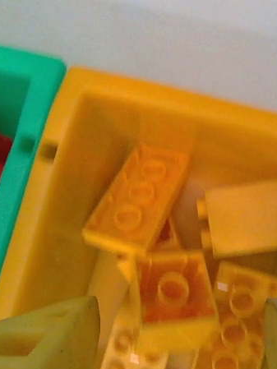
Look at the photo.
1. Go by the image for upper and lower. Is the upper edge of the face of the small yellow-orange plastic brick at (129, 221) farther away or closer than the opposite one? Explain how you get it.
Normal (right, down, forward): x=-0.04, y=-0.60, z=-0.80
Result: Farther away.
